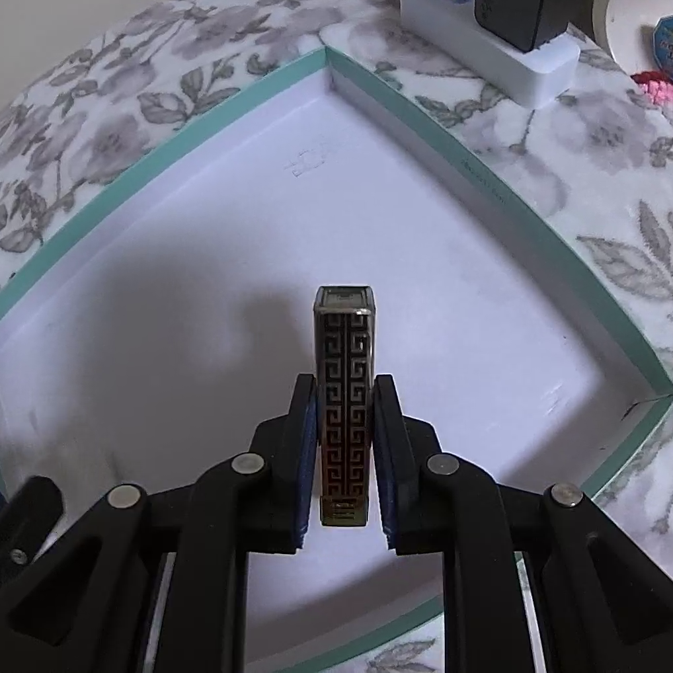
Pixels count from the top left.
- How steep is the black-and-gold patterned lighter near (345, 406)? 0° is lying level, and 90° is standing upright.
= 30°.
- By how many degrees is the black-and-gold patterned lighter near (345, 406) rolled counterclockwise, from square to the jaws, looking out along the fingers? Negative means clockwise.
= 1
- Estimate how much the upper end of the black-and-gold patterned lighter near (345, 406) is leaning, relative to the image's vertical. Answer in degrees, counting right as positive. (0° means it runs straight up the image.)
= 0
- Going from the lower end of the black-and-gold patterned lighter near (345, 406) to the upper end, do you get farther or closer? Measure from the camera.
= Closer.
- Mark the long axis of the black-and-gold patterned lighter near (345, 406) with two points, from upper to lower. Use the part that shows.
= (344, 285) and (345, 527)
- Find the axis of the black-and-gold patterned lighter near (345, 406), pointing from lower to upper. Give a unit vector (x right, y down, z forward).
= x=-0.01, y=-0.96, z=-0.28
